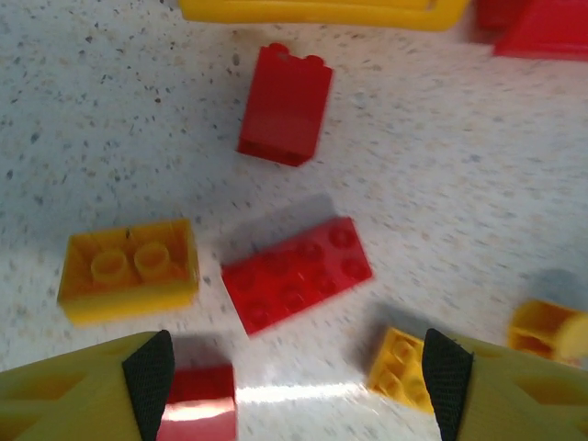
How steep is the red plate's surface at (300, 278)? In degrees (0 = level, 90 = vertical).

4°

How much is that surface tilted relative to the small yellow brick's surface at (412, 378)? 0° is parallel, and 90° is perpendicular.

12°

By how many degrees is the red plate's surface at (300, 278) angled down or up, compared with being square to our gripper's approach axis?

23° up

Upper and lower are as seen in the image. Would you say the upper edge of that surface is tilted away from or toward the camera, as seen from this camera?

toward

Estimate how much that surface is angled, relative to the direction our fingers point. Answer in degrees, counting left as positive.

-16

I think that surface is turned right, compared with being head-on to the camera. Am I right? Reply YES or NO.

YES

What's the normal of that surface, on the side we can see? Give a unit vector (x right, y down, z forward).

[0.24, 0.07, -0.97]

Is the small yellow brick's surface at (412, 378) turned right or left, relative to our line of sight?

right

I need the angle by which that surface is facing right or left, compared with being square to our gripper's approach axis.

9° right

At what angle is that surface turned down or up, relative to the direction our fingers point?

33° up

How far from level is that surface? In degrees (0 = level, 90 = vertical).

8°

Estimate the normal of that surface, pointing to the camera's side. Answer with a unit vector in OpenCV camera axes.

[0.12, -0.10, -0.99]

